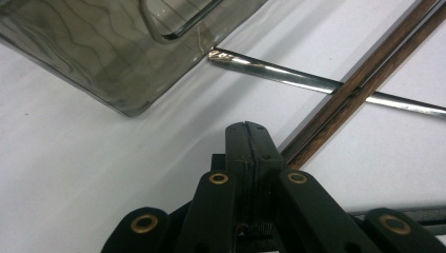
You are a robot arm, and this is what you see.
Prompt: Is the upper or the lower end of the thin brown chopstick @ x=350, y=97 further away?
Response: upper

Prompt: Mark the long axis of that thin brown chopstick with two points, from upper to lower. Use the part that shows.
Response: x=442, y=3 and x=286, y=163

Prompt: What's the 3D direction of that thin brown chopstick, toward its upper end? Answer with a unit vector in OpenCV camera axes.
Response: (0.72, -0.68, 0.12)

